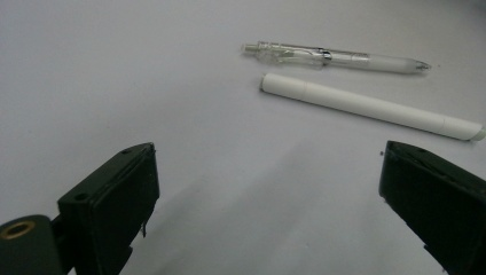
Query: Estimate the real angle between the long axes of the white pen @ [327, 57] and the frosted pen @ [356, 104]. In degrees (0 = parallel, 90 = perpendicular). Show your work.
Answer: Ends: left [242, 50]; right [430, 67]
Axis, right to left (right, down, forward): [-1.00, -0.07, -0.06]
Other ends: right [485, 135]; left [261, 80]
Other axis, left to right: [0.97, 0.24, -0.03]
Result: 11 degrees
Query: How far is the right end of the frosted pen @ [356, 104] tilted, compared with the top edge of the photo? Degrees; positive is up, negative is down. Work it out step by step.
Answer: Ends: right [485, 135]; left [261, 80]
Result: -14
